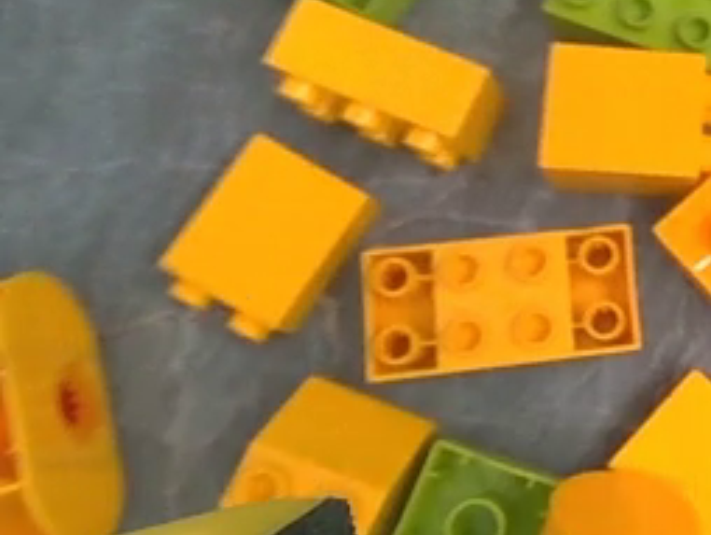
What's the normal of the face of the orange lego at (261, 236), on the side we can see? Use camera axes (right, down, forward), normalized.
[-0.28, -0.12, -0.95]
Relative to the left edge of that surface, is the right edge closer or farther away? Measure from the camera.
Closer.
